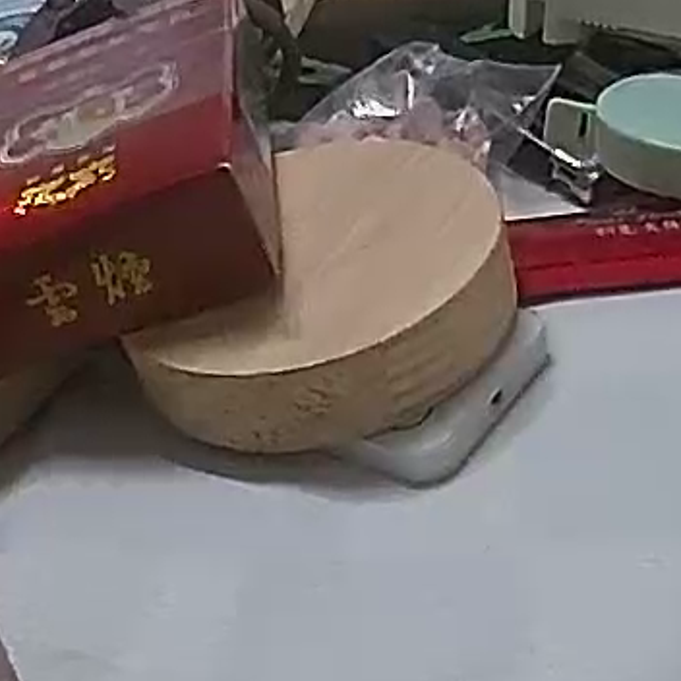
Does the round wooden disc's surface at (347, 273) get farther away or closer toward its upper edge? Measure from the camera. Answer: farther away
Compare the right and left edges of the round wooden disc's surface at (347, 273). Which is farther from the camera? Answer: the left edge
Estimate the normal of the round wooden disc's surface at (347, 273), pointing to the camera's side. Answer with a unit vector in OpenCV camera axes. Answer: [-0.22, -0.75, -0.62]
